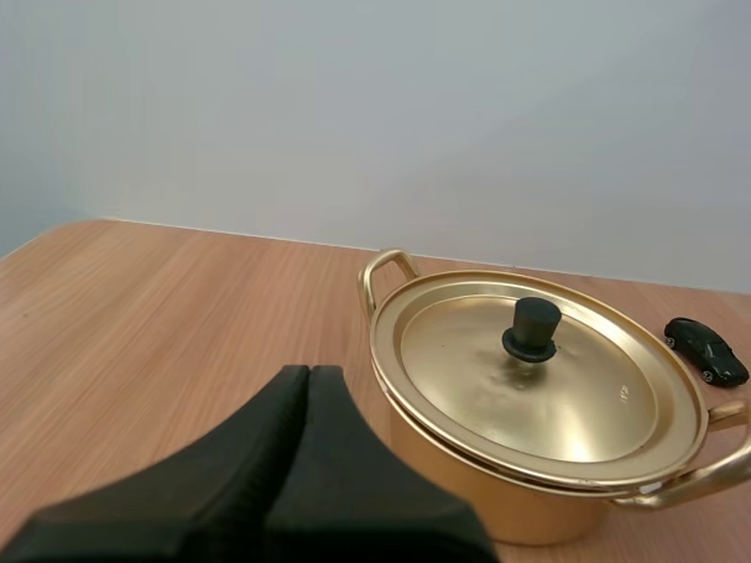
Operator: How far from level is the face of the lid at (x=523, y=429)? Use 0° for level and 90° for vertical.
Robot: 1 degree
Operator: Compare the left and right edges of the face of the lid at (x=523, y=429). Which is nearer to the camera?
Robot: left
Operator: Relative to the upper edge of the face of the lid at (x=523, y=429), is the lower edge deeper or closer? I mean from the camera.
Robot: closer
